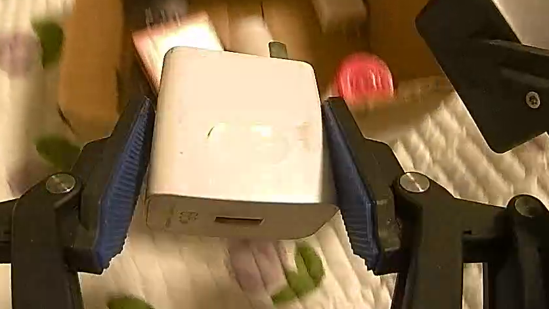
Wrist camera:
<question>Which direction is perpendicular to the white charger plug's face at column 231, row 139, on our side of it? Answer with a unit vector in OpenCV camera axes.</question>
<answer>(0.25, -0.44, -0.86)</answer>
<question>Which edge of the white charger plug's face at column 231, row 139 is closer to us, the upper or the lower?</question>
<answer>lower</answer>
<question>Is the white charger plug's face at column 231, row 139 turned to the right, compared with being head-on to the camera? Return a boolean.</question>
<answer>true</answer>
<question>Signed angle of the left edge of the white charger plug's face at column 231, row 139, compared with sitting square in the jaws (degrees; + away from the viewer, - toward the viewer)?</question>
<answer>-9</answer>
